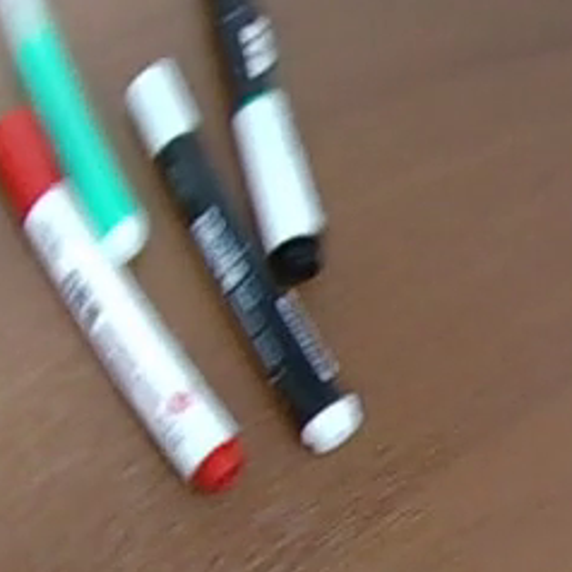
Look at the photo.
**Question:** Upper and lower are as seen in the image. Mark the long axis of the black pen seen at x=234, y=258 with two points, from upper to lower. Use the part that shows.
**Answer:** x=138, y=75 and x=346, y=440

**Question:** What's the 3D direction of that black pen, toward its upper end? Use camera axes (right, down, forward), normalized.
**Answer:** (-0.52, -0.76, 0.40)

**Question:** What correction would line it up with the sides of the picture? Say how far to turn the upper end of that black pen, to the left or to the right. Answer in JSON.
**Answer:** {"turn": "right", "degrees": 30}

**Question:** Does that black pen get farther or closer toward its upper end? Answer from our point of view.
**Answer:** Farther.

